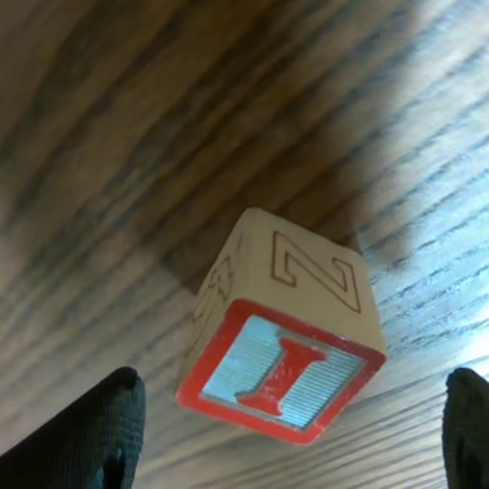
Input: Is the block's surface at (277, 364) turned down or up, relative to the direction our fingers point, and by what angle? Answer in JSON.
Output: {"direction": "down", "degrees": 3}
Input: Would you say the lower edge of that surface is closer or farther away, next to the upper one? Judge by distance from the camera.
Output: Farther away
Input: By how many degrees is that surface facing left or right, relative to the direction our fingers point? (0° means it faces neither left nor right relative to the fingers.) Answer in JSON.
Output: {"direction": "right", "degrees": 2}
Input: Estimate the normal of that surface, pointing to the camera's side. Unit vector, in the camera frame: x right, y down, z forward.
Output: x=-0.05, y=0.52, z=-0.85
